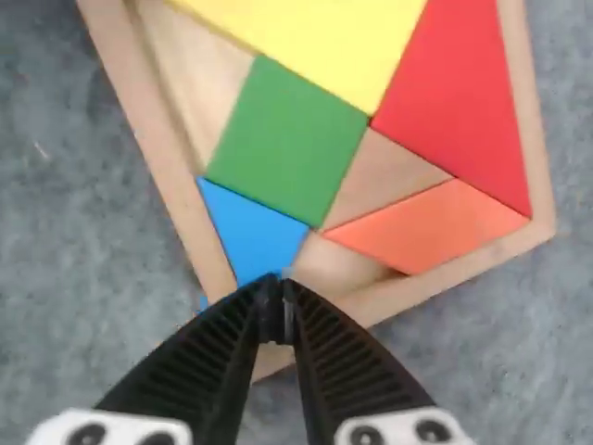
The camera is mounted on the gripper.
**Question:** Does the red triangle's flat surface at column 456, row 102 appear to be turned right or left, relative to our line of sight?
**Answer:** Right

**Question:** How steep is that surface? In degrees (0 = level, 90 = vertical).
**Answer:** 0 degrees

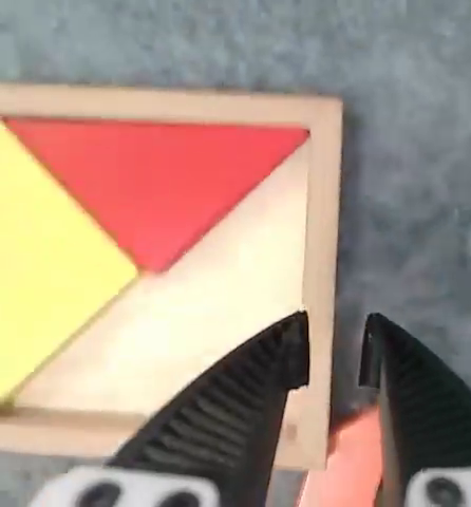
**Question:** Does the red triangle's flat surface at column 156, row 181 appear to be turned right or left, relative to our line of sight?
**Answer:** Left

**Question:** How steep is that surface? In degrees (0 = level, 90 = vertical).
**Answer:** 1 degree

